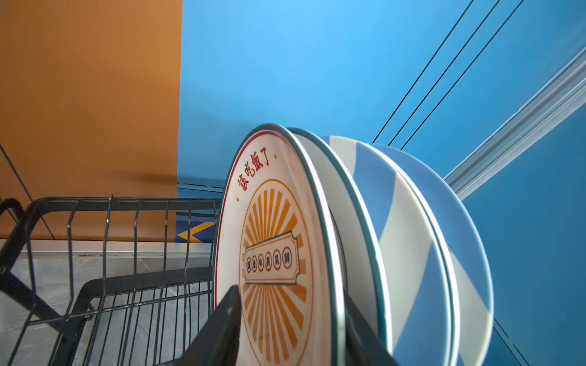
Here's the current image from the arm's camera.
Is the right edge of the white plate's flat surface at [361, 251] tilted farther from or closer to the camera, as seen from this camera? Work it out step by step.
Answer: Normal (right, down, forward): [-0.75, -0.15, -0.64]
Result: closer to the camera
